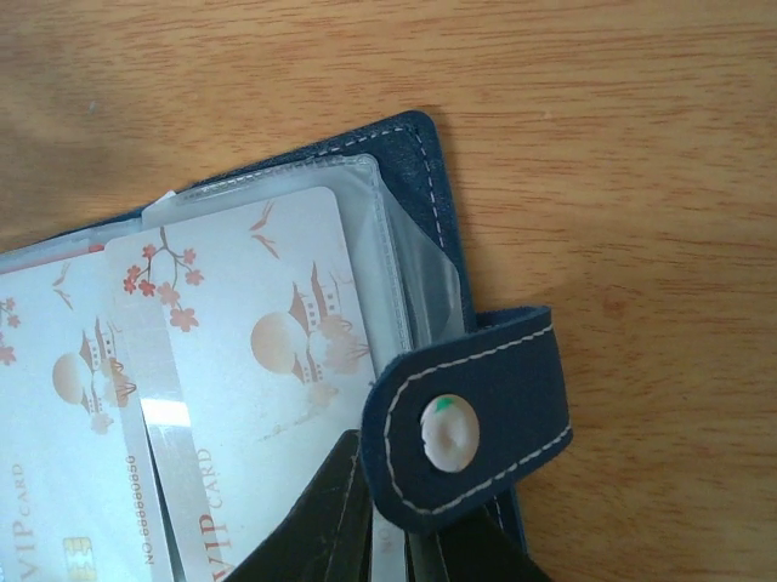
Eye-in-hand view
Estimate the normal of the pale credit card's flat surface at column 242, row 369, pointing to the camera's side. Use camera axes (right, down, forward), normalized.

[-0.25, 0.07, -0.97]

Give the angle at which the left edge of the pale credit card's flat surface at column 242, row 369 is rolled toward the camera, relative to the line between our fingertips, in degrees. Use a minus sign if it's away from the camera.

-14

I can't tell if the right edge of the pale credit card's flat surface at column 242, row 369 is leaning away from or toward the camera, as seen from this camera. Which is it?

toward the camera

